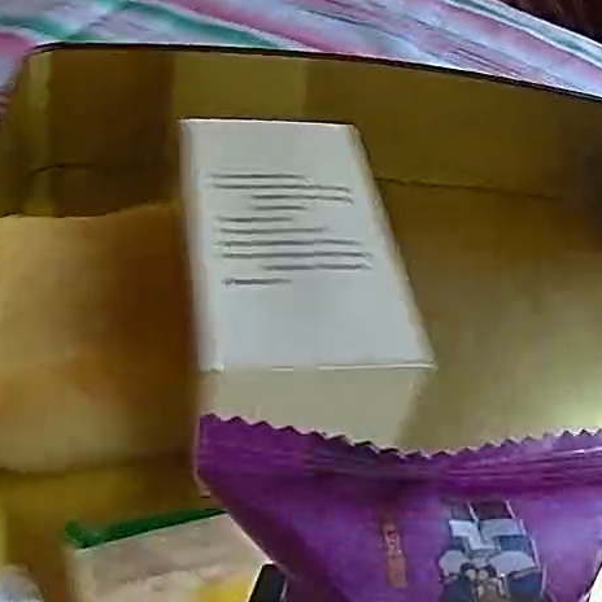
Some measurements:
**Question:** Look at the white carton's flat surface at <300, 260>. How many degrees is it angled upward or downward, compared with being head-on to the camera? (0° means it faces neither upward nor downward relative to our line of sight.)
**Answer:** 46 deg up.

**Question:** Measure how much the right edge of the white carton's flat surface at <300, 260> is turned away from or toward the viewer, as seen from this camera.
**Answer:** 13 deg away.

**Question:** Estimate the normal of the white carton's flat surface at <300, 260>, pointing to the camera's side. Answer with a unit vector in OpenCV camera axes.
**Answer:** (0.15, -0.68, -0.72)

